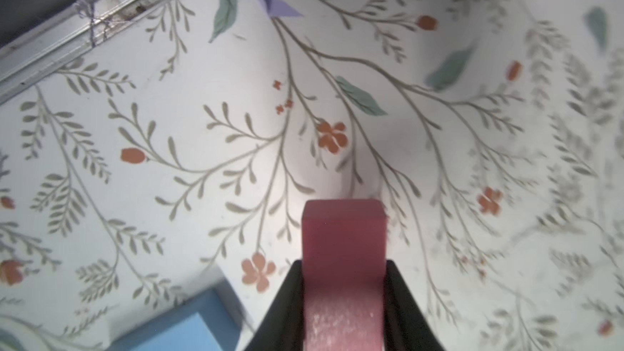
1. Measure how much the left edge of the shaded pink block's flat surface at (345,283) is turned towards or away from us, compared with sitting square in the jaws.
towards by 1°
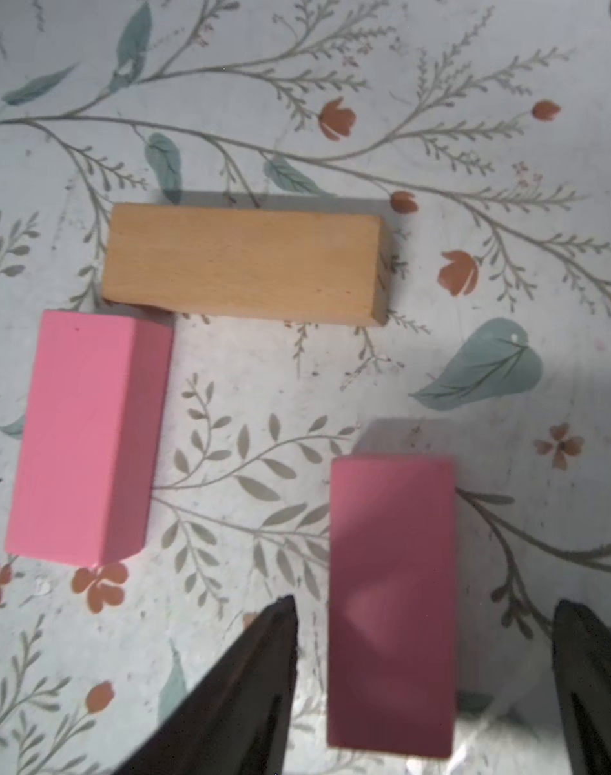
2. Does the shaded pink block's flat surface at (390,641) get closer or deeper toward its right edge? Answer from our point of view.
closer
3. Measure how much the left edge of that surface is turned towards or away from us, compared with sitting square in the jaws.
away by 7°
